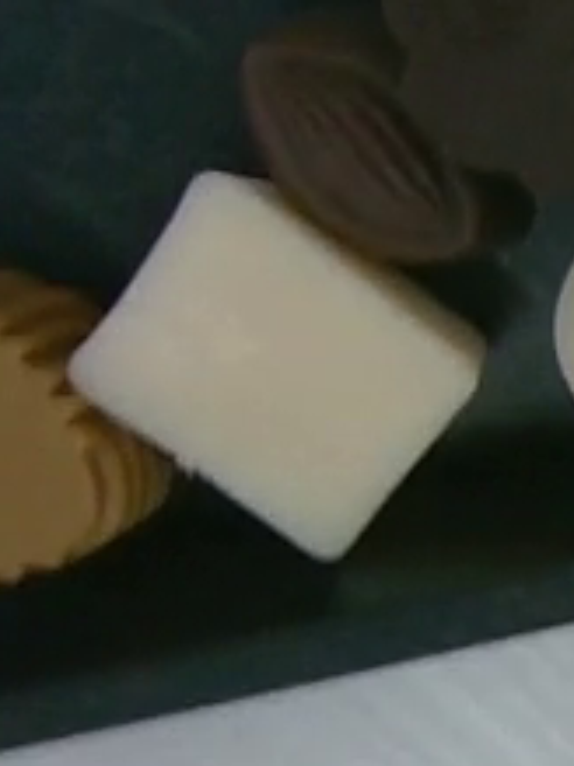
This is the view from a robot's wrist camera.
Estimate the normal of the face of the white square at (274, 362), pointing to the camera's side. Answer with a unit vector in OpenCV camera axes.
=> [-0.31, 0.20, -0.93]
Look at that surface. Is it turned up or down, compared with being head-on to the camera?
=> down
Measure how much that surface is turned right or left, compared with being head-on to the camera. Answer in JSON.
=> {"direction": "left", "degrees": 19}
